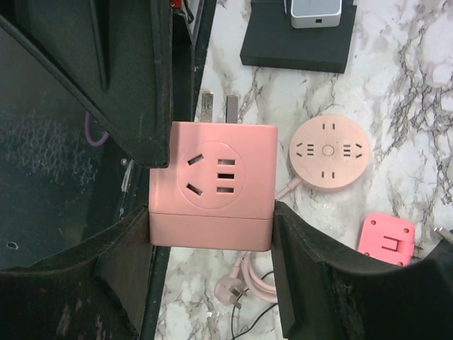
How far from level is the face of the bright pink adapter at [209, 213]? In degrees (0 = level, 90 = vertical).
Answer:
22 degrees
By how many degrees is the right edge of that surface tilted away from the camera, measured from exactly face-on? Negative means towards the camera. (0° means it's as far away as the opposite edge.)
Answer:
-4
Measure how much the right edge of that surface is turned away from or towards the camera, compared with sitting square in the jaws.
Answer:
0 degrees
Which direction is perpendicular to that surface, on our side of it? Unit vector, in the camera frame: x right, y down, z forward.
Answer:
[-0.01, 0.06, -1.00]
